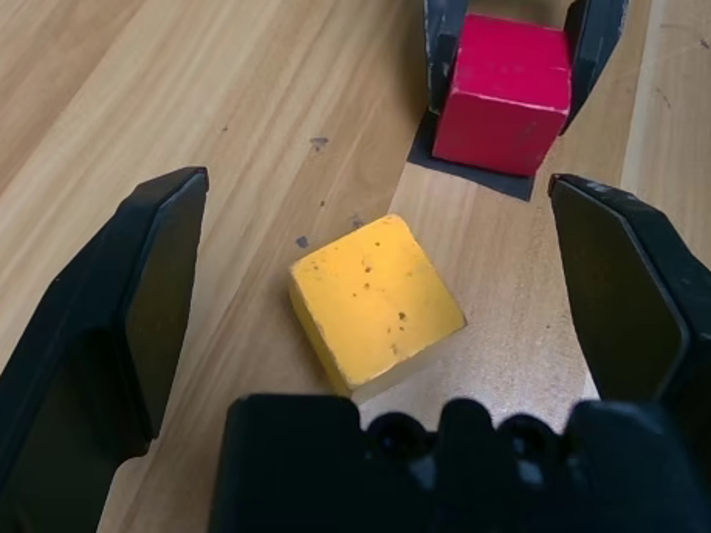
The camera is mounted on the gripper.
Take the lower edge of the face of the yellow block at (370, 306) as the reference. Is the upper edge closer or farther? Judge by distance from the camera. Farther
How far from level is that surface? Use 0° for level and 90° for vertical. 1°
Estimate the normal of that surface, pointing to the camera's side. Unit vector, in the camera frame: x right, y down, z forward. [0.01, -0.38, -0.93]
